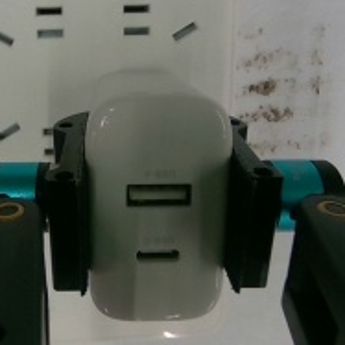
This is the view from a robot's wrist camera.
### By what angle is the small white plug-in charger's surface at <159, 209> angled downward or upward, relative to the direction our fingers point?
up by 6 deg

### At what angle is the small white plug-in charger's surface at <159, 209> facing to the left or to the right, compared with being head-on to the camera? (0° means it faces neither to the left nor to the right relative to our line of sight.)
right by 9 deg

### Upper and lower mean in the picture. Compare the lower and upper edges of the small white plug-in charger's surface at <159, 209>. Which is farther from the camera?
lower

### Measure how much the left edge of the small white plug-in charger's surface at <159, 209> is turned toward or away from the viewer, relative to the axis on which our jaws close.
0 deg

